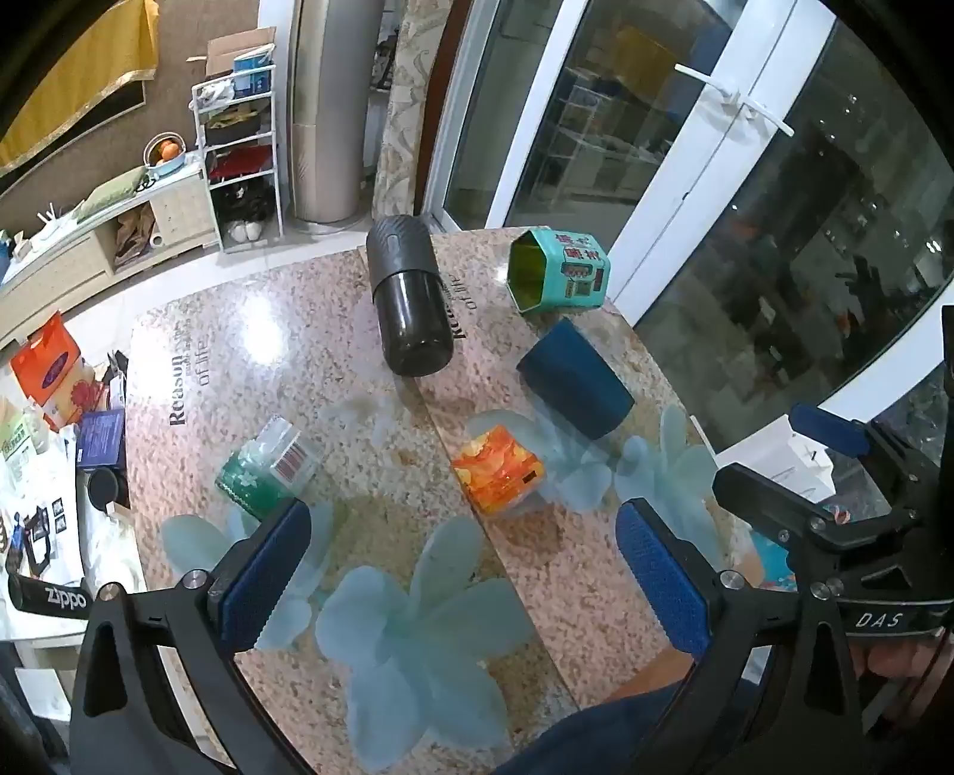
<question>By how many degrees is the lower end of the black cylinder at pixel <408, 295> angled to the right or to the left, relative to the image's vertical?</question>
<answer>To the right by 7°</answer>
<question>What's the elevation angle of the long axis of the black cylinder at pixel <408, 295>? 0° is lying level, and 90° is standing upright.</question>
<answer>9°</answer>
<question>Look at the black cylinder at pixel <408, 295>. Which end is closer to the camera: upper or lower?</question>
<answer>The lower end</answer>
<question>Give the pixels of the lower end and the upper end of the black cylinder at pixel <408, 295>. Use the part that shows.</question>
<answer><418, 376> and <398, 215></answer>
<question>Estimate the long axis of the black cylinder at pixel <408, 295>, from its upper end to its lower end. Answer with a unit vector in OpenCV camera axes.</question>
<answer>x=0.19, y=0.93, z=-0.32</answer>
